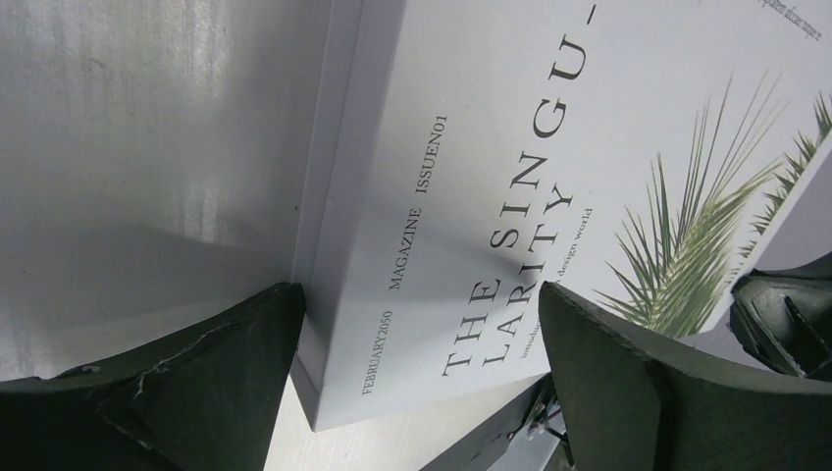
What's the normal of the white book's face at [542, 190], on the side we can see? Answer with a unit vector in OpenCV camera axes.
(0.47, 0.44, -0.76)

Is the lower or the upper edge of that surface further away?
The lower edge

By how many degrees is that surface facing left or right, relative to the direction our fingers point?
31 deg right

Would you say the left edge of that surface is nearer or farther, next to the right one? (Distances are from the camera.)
Nearer

